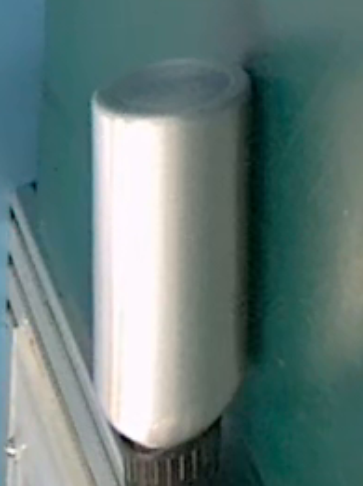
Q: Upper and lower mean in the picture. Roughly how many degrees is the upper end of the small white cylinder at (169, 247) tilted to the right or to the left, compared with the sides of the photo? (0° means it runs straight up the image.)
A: To the right by 1 degree
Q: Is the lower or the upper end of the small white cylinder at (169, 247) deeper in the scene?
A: The lower end
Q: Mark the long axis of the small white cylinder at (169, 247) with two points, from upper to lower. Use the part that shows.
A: (172, 61) and (167, 448)
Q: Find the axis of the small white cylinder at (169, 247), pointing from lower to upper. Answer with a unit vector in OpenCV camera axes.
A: x=-0.04, y=-0.85, z=-0.52
